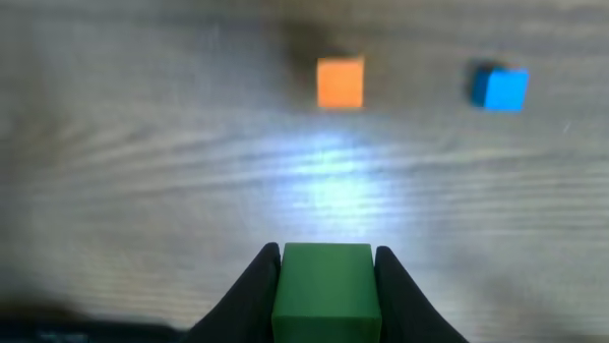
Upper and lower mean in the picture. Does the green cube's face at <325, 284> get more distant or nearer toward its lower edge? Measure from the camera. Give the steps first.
Normal (right, down, forward): x=-0.03, y=-0.85, z=-0.52
Result: Nearer
